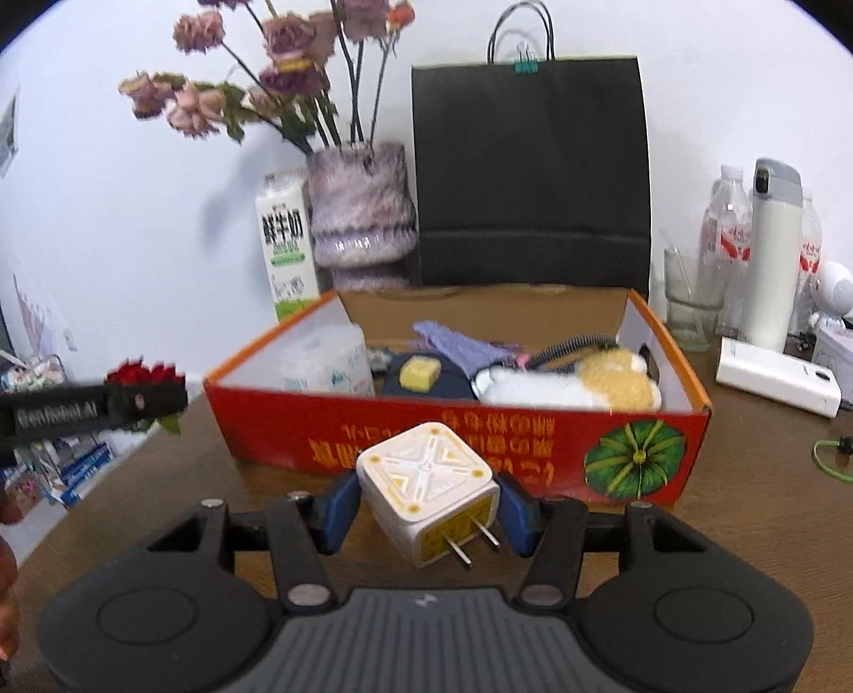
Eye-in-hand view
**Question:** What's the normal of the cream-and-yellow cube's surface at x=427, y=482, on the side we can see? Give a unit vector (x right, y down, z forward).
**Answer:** [-0.04, -0.86, -0.52]

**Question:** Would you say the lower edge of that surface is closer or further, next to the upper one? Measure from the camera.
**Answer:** closer

